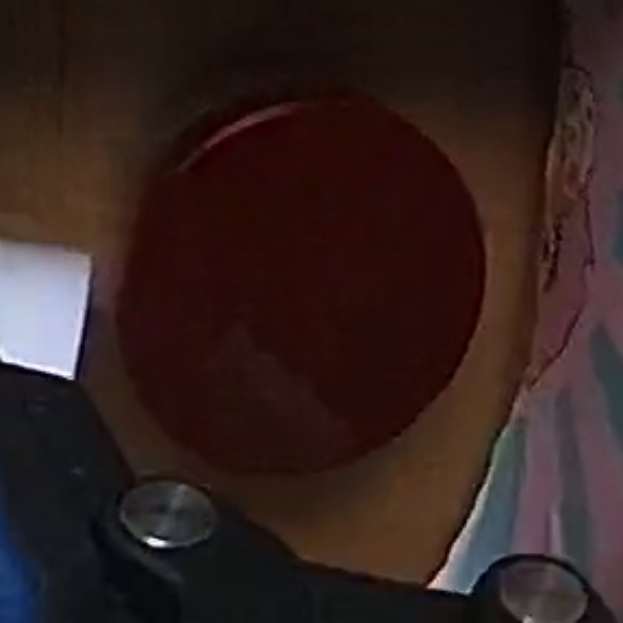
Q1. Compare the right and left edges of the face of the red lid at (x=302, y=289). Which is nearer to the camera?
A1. Left

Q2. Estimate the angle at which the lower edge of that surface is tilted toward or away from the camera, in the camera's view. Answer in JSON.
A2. {"direction": "away", "degrees": 18}

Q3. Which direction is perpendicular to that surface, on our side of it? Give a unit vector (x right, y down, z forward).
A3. (0.20, 0.31, -0.93)

